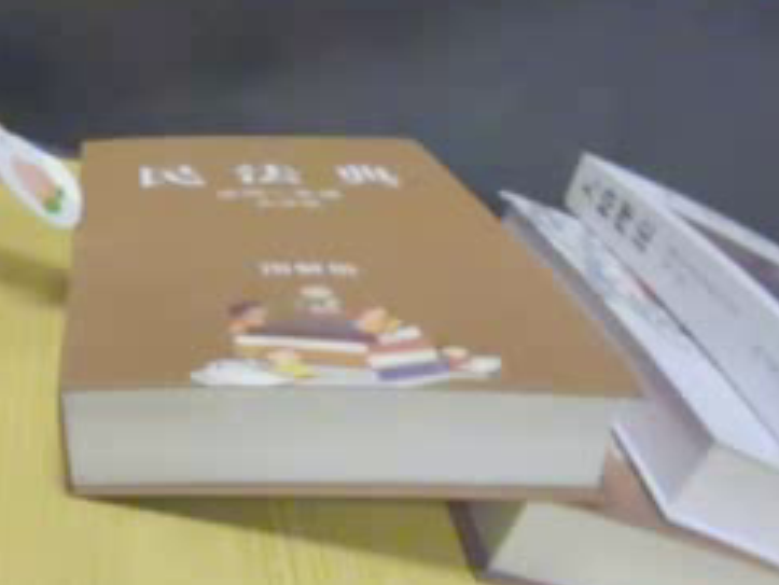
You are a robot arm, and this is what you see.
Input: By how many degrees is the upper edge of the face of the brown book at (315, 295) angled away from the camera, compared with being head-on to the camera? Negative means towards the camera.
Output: 65
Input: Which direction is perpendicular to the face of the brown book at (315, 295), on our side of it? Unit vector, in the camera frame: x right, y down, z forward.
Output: (0.06, -0.91, -0.42)
